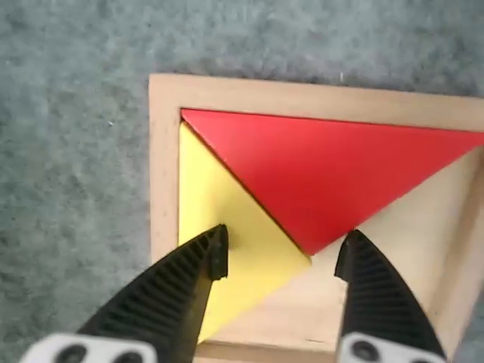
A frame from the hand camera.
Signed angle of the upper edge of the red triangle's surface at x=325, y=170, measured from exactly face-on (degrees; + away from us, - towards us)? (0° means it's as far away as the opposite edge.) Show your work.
Normal (right, down, forward): [-0.08, 0.34, -0.94]
Result: -18
